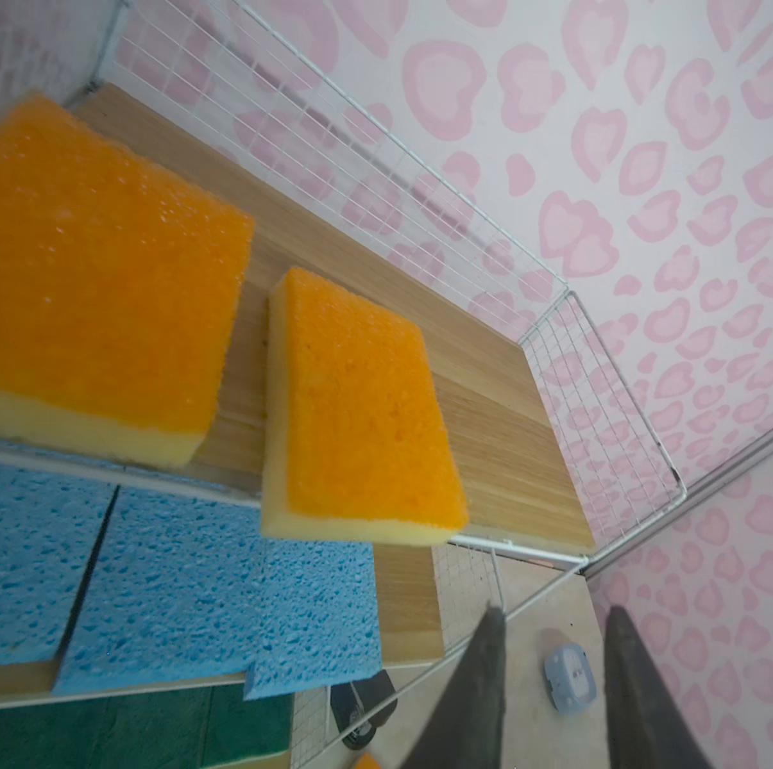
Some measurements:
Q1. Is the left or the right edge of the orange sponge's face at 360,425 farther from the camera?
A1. the right edge

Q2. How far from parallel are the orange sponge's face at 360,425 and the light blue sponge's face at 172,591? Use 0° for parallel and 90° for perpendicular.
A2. 1°

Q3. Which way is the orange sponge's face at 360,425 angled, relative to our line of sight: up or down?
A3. up

